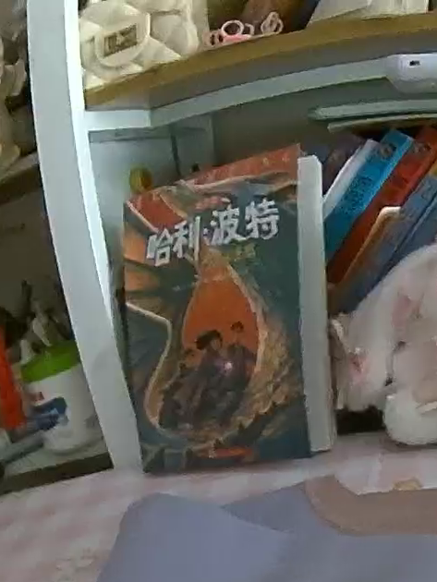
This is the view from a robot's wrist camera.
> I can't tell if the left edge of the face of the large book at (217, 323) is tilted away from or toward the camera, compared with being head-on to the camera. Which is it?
Away.
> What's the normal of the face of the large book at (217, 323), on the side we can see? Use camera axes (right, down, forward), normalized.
[-0.59, -0.03, -0.81]
